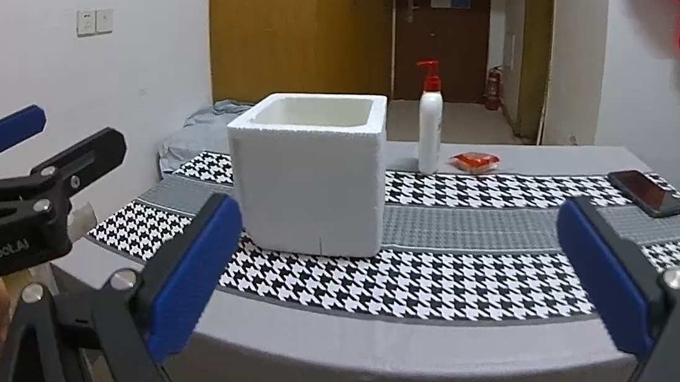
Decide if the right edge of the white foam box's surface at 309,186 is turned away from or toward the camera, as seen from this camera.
Toward the camera
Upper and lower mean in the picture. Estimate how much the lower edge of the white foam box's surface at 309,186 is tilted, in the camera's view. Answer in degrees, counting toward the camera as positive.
-26
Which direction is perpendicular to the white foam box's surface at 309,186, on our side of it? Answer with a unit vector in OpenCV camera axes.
(-0.14, 0.44, -0.89)
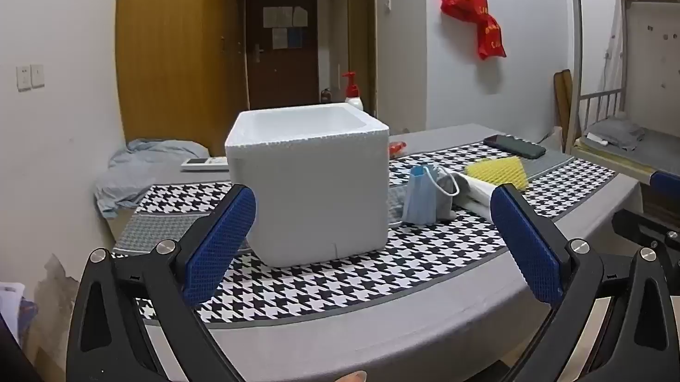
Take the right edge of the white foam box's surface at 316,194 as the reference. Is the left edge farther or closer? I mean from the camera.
Closer
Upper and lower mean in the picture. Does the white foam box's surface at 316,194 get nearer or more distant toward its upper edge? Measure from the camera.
Nearer
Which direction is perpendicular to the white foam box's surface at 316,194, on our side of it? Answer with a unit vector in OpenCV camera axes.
(0.33, 0.41, -0.85)
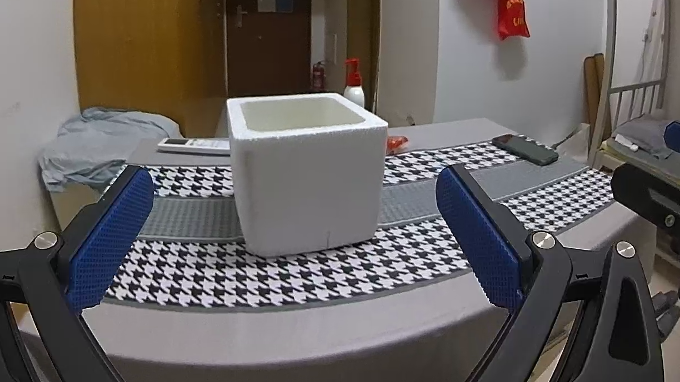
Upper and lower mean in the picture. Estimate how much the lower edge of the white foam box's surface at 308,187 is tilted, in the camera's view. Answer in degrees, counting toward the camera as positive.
-28
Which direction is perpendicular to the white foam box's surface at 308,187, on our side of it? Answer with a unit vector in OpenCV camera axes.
(0.36, 0.46, -0.81)
